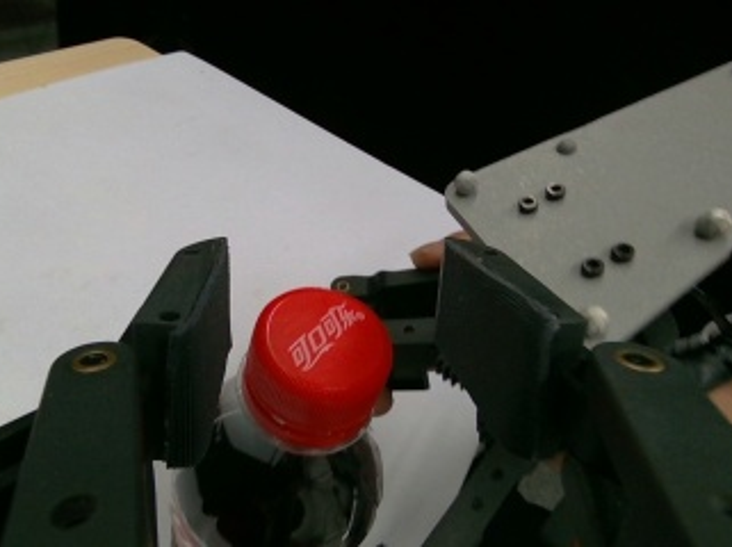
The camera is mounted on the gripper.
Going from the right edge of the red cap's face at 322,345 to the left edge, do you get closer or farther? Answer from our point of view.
closer
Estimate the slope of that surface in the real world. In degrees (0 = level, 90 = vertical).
6°
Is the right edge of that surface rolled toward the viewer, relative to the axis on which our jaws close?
no
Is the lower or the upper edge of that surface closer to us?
the lower edge
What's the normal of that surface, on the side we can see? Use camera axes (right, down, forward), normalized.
[0.24, -0.66, -0.71]
